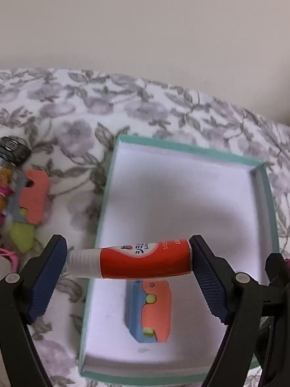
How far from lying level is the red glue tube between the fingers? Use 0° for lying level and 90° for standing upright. 17°.
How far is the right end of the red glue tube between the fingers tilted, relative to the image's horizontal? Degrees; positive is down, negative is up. -2
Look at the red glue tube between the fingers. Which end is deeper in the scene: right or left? Left.
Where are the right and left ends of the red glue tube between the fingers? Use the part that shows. (x=191, y=258) and (x=65, y=263)
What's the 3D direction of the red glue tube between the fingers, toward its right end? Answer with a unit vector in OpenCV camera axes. x=0.99, y=-0.11, z=-0.11
